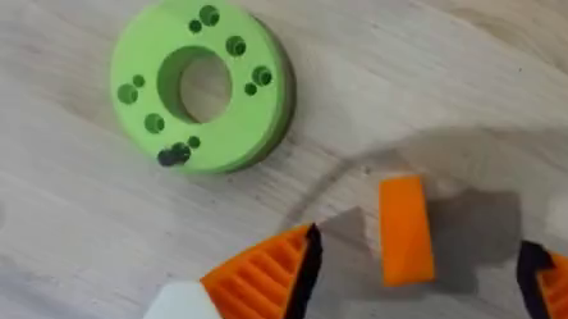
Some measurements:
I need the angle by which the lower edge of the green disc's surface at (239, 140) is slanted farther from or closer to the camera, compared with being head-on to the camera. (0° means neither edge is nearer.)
closer by 3°
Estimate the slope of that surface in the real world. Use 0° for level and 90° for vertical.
0°
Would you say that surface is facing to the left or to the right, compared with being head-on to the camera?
left
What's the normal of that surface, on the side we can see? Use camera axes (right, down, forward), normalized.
[-0.28, -0.02, -0.96]
